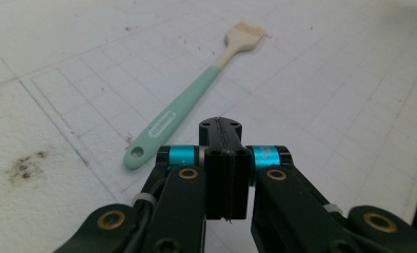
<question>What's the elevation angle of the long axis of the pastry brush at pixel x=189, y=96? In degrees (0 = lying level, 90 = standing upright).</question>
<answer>0 degrees.</answer>
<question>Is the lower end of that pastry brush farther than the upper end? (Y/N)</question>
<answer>N</answer>
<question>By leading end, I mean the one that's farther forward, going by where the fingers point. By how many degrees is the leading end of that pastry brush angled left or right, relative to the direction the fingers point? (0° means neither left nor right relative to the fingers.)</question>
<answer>32 degrees right.</answer>
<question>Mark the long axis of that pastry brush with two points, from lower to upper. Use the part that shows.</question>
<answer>x=127, y=168 and x=256, y=20</answer>
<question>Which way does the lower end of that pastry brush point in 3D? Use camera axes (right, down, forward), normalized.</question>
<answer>[-0.45, 0.65, -0.62]</answer>
